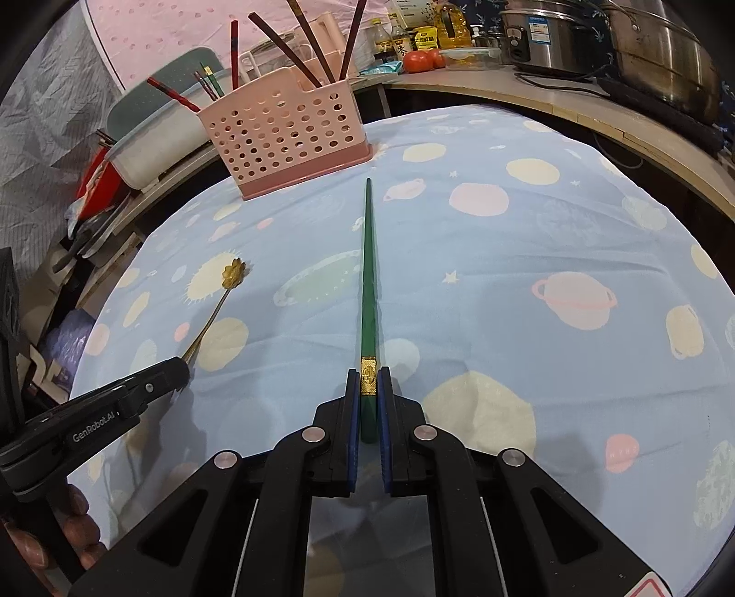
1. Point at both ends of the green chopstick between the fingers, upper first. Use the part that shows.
(368,178) and (368,442)
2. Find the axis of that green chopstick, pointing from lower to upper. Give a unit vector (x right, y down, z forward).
[0.00, -0.72, 0.69]
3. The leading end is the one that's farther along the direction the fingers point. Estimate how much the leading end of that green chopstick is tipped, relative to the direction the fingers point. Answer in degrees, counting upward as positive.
33
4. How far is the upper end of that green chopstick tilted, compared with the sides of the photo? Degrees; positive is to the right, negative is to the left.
0
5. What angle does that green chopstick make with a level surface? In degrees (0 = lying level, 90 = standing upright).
2 degrees
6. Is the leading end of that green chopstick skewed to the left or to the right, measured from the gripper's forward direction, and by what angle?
0 degrees
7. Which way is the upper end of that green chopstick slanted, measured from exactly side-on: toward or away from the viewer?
Away
